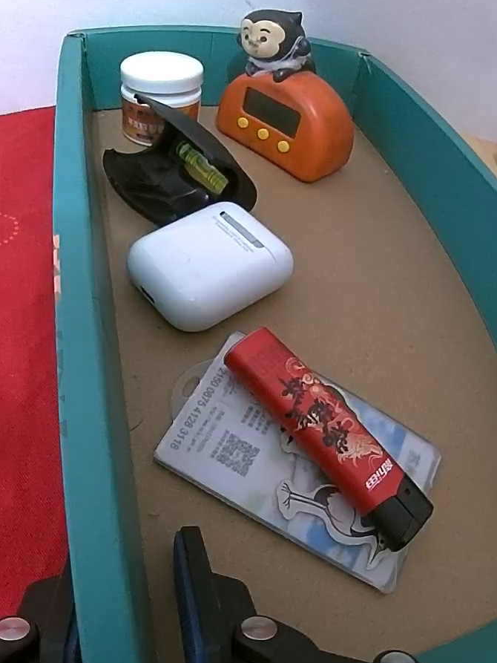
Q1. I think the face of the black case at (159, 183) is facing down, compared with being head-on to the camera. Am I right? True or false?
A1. false

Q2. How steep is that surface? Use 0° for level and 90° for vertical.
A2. 11°

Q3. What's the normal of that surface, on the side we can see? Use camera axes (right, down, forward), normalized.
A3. [0.12, -0.42, -0.90]

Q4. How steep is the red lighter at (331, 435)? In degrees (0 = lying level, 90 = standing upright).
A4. 0°

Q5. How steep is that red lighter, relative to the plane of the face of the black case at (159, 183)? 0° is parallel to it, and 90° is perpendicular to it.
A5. 5°

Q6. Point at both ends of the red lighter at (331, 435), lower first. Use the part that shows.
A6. (417, 534) and (239, 340)

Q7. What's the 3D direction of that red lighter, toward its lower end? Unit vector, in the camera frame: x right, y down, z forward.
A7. [0.69, 0.65, -0.31]

